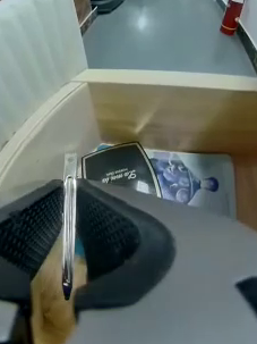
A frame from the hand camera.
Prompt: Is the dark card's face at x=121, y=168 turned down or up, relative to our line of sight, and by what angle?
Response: up by 19°

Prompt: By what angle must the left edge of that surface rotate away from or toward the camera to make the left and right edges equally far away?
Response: turn it toward the camera by 2°

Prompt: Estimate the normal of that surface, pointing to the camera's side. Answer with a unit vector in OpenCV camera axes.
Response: x=0.00, y=-0.31, z=-0.95

